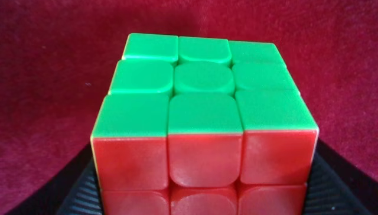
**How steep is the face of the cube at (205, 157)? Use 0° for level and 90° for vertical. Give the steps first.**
Normal (right, down, forward): (0.07, 0.56, -0.83)
Up: (-0.07, 0.39, -0.92)
Result: 13°

